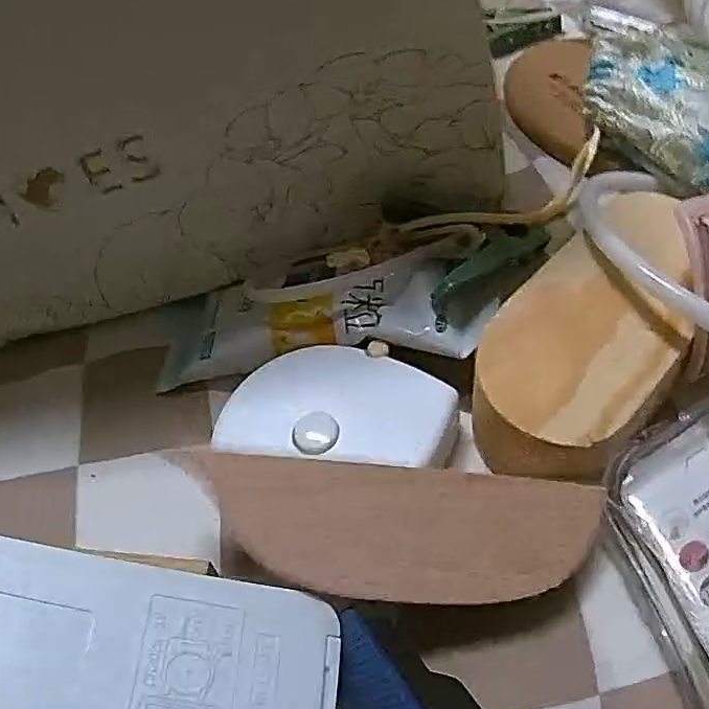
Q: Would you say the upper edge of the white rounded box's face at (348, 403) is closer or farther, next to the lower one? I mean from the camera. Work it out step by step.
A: Normal (right, down, forward): (-0.17, -0.61, -0.78)
Result: Farther
